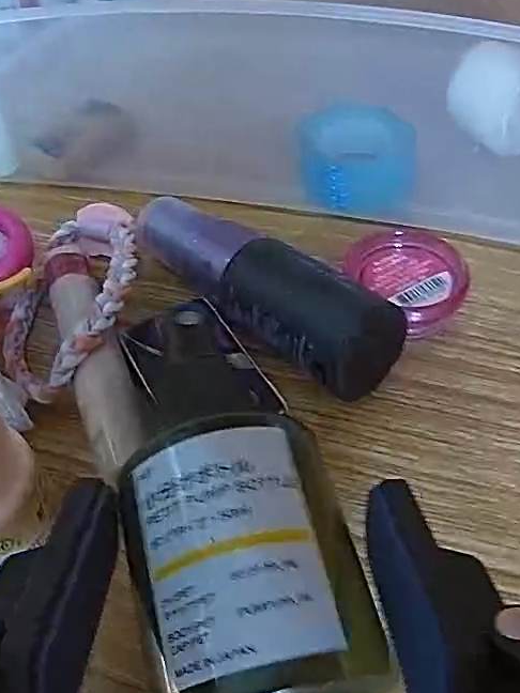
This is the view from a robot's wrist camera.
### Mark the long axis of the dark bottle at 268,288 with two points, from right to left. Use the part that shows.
391,368 and 143,209

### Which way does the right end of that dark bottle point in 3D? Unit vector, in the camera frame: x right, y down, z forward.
[0.65, 0.48, -0.58]

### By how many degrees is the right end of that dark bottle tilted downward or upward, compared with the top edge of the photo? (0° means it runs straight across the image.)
33° down

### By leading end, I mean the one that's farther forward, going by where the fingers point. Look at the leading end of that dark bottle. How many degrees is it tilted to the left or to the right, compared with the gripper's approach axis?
41° left

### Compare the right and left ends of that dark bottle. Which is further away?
left

